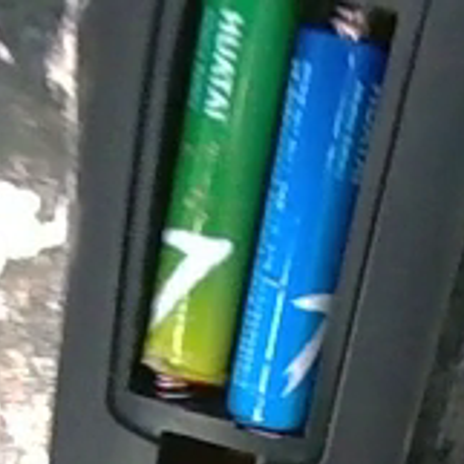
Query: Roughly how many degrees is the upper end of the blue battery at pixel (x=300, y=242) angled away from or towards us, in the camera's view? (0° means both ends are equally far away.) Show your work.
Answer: Ends: upper (x=340, y=33); lower (x=265, y=431)
Axis, lower to upper (right, down, forward): (0.19, -0.97, -0.11)
Result: 7 degrees towards
